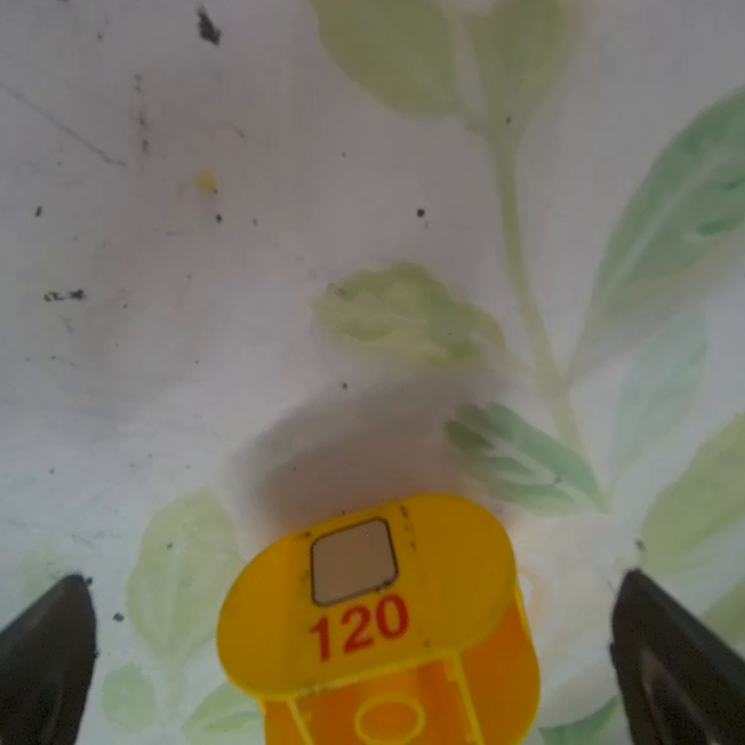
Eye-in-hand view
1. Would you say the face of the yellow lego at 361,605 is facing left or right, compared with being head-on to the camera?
left
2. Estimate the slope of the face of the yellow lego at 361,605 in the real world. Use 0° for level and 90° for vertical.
88°
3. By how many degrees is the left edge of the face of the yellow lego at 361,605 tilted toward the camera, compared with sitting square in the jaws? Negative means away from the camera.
-17
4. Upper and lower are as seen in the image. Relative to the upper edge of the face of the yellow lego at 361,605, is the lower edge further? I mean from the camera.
no
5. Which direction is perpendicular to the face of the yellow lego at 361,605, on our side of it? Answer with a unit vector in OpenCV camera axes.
x=-0.27, y=-0.83, z=-0.50
